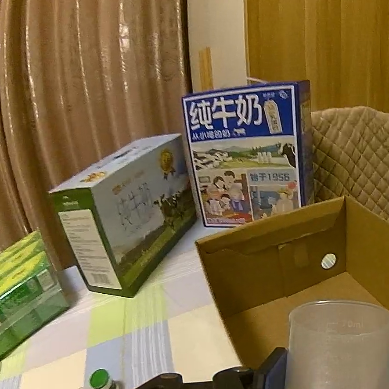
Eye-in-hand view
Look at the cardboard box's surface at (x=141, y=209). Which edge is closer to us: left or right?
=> The left edge.
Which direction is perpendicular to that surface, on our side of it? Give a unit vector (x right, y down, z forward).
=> [0.85, -0.02, -0.52]
